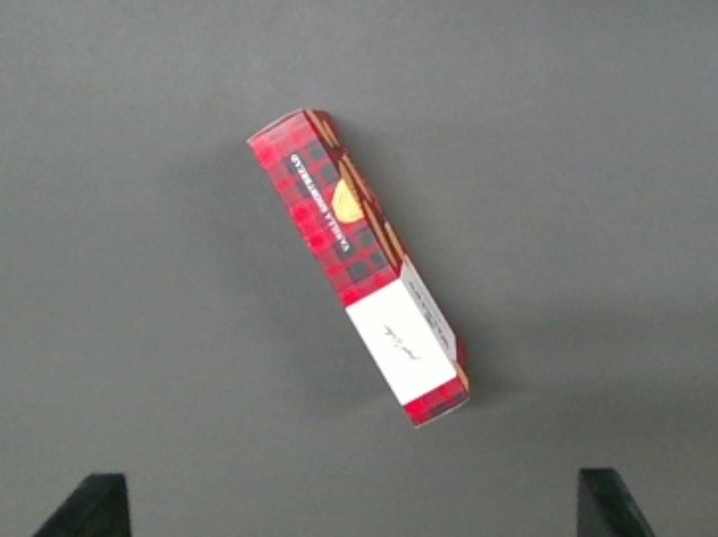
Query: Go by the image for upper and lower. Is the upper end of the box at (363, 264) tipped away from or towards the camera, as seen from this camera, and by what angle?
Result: 5 degrees towards
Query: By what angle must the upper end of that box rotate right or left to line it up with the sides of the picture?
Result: turn it 30 degrees right
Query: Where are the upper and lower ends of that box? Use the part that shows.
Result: (280, 118) and (446, 411)
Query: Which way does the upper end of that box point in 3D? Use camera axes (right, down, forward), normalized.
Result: x=-0.49, y=-0.87, z=-0.09
